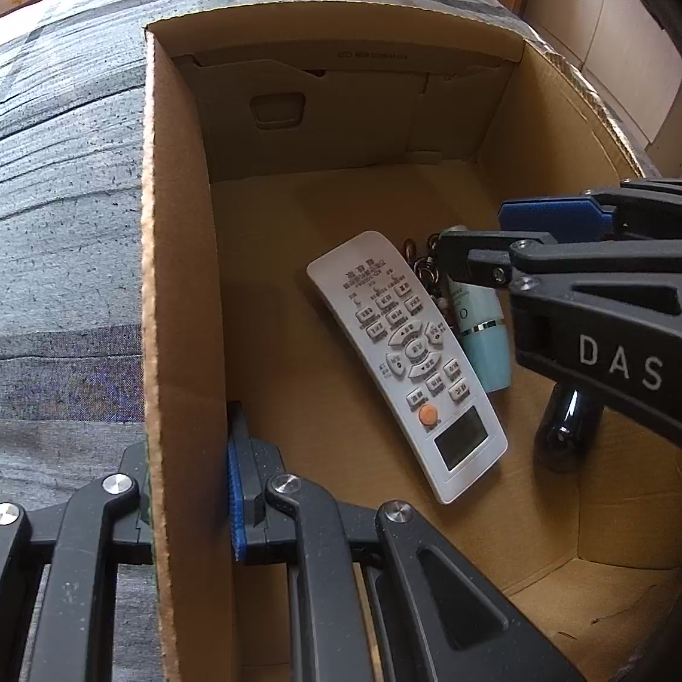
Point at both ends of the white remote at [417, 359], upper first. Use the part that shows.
[338, 242] and [480, 484]
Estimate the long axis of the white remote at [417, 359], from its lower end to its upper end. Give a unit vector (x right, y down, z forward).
[-0.55, -0.84, 0.07]
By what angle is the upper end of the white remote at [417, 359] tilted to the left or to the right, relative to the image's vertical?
30° left
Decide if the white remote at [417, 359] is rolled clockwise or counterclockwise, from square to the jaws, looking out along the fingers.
CCW
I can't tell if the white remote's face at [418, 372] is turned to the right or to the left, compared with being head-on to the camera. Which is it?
right
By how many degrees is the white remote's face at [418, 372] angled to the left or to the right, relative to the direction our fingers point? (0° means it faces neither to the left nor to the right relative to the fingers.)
12° left
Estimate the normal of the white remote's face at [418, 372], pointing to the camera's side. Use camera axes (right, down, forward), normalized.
[0.21, -0.22, -0.95]
